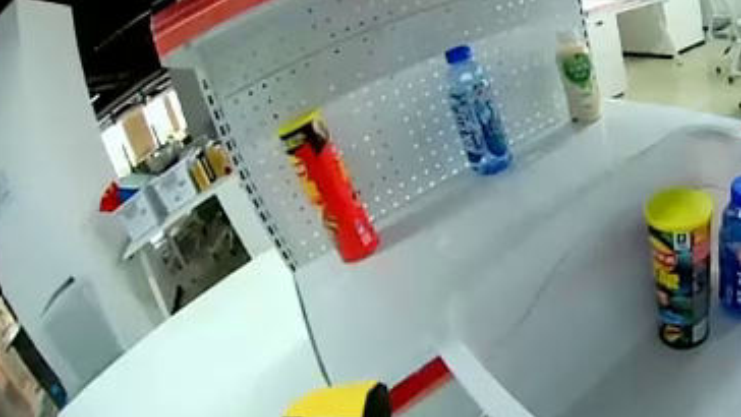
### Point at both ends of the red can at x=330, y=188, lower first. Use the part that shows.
x=368, y=255 and x=296, y=118

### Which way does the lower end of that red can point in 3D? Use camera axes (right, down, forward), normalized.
[0.46, 0.81, 0.37]

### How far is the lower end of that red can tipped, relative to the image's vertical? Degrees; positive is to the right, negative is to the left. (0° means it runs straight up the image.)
28

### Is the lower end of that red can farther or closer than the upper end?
Farther.

